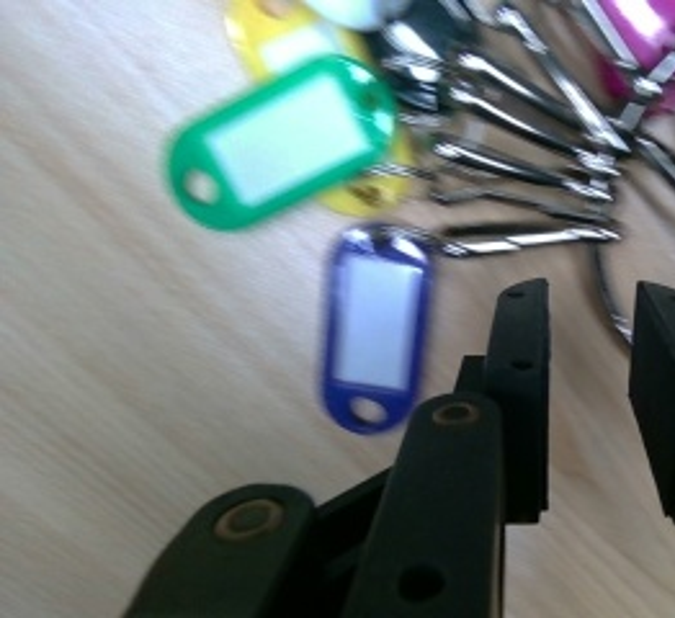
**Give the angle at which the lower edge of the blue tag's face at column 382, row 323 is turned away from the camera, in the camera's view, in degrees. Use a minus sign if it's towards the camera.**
20

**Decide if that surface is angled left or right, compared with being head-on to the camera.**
left

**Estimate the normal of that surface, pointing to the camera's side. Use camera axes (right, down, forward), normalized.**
[-0.21, 0.31, -0.93]

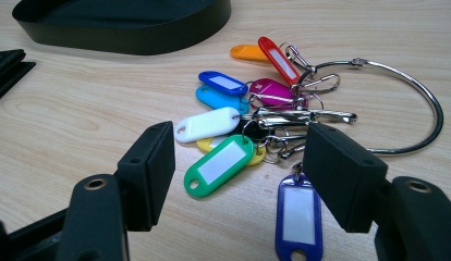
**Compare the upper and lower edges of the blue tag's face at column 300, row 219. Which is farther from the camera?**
upper

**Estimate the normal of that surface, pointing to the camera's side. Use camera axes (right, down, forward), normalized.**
[-0.14, -0.61, -0.78]

